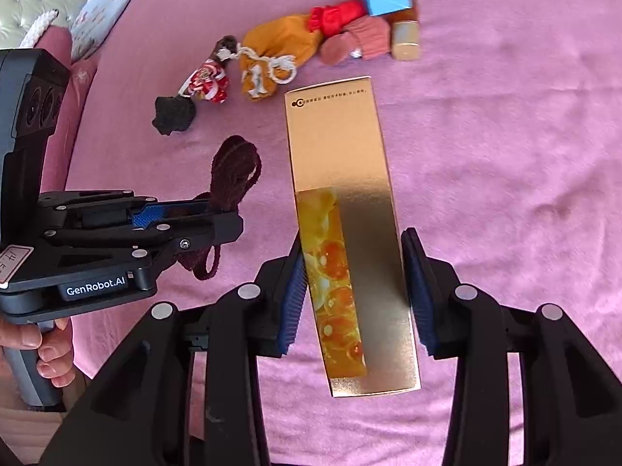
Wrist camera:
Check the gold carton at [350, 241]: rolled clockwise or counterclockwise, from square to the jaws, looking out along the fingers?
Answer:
CCW
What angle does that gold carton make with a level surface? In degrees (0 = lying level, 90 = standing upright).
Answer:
11 deg
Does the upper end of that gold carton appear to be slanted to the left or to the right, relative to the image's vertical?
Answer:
left
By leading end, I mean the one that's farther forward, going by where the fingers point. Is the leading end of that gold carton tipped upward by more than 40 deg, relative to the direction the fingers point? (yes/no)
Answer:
yes
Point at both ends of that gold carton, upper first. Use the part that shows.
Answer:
[326, 83] and [377, 397]
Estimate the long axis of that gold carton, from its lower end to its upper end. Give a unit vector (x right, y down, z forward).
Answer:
(-0.14, -0.99, -0.01)
